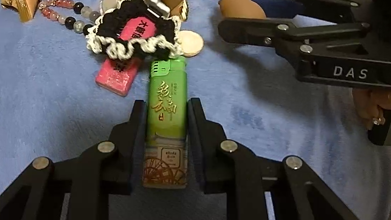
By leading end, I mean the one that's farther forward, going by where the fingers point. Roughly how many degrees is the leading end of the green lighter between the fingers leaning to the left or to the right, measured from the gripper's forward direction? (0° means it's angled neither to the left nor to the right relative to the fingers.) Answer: 3 degrees to the right
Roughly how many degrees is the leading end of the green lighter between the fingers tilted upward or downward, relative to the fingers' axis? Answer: 37 degrees upward
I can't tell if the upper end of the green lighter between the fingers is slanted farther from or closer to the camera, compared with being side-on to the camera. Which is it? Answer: farther from the camera
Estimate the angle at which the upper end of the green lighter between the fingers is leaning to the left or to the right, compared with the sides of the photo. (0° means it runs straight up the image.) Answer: 2 degrees to the right
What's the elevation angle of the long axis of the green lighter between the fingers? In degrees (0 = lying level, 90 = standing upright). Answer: 0 degrees
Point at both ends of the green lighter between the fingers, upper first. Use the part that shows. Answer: (169, 55) and (164, 189)
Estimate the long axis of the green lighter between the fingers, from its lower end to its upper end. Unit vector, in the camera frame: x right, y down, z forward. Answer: [-0.03, -0.93, 0.37]
